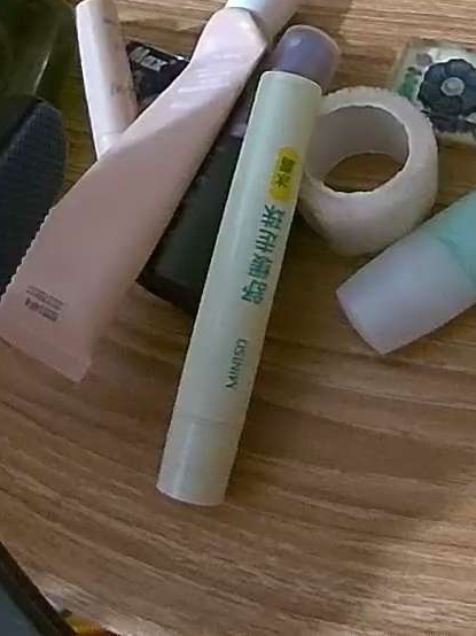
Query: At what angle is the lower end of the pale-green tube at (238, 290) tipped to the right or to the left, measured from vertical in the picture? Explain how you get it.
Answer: Ends: lower (190, 503); upper (289, 73)
Result: To the left by 13 deg.
